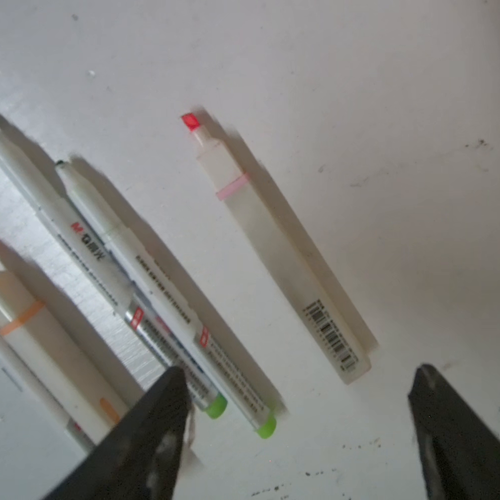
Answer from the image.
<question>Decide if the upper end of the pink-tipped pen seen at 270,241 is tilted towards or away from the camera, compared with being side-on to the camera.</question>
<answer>Towards.</answer>
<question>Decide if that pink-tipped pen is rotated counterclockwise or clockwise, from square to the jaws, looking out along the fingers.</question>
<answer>Counterclockwise.</answer>
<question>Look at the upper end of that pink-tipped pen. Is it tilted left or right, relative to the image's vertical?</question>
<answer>Left.</answer>
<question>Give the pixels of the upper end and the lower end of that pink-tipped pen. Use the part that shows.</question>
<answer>186,113 and 359,377</answer>
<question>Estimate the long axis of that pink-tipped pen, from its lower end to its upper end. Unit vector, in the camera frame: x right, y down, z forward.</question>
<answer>x=-0.57, y=-0.77, z=-0.28</answer>
